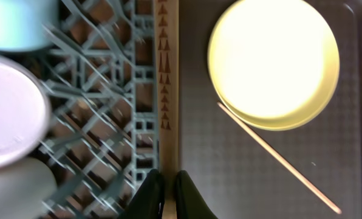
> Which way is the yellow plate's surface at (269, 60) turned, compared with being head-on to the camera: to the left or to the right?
Right.
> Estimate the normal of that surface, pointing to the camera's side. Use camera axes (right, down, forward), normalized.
x=0.14, y=0.03, z=-0.99
